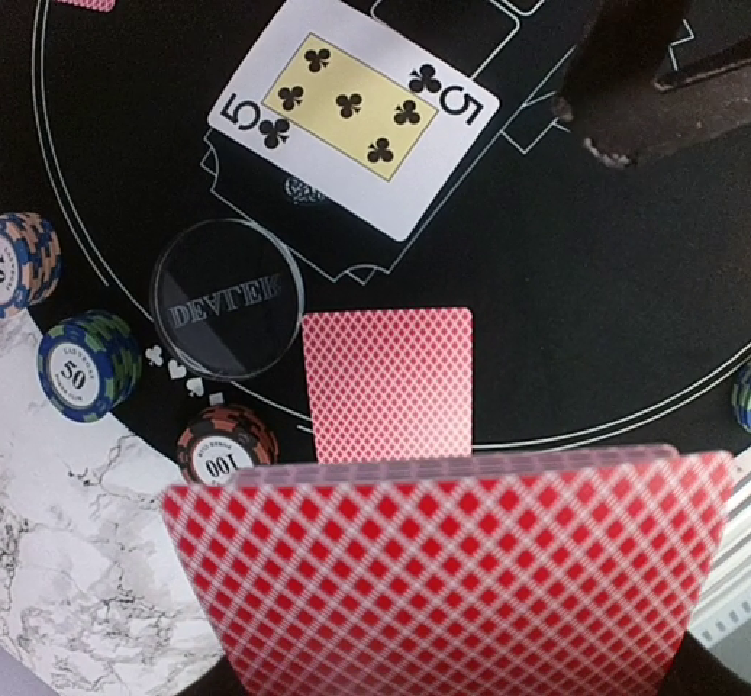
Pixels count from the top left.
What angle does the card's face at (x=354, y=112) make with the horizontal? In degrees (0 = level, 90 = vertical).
1°

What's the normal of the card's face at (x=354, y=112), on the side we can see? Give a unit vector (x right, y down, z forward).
(-0.06, 0.29, -0.96)

